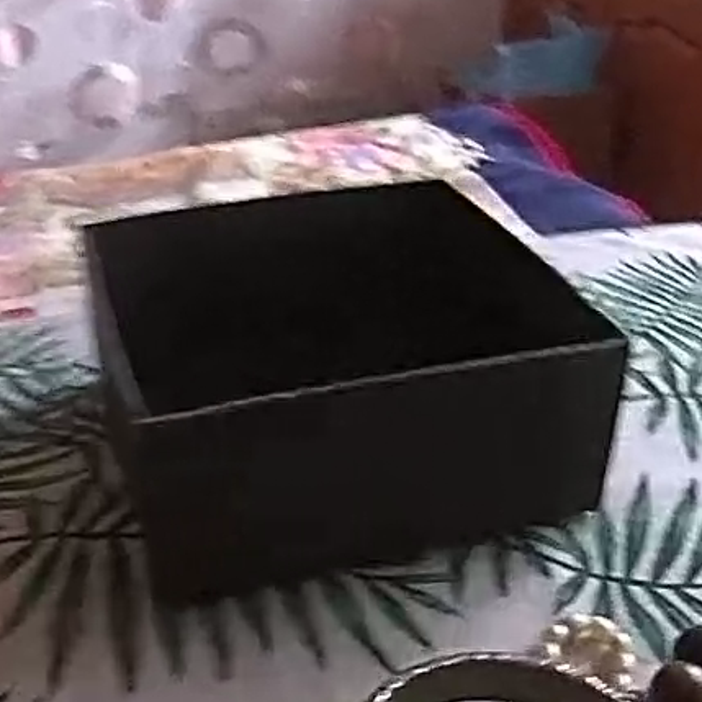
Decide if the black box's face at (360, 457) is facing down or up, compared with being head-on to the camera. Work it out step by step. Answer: Normal (right, down, forward): [0.35, 0.47, -0.81]
Result: down
